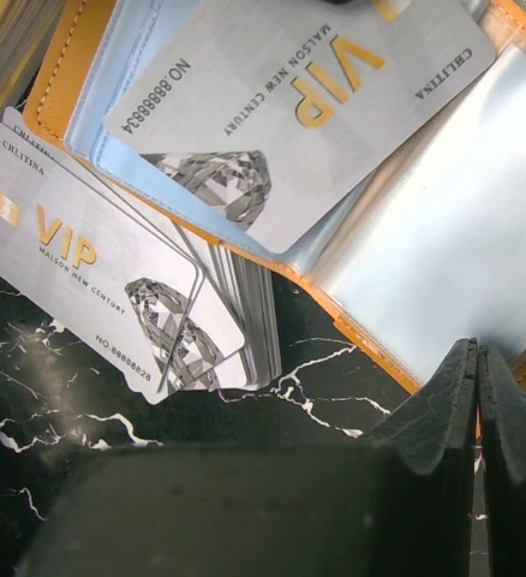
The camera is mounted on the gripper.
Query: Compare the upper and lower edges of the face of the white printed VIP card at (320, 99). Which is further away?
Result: the lower edge
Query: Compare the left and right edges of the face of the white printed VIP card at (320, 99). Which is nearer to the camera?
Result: the right edge
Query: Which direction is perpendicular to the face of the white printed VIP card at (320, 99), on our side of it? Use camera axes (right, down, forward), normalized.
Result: [-0.32, 0.48, -0.82]
